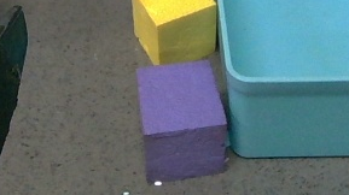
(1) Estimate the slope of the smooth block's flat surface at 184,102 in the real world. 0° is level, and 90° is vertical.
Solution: 1°
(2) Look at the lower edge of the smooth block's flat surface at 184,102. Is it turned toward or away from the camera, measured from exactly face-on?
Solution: toward
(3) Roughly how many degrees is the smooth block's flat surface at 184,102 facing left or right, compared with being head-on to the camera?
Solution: right by 1°
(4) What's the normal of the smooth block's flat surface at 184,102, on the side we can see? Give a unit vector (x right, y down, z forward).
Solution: x=0.00, y=-0.61, z=-0.79
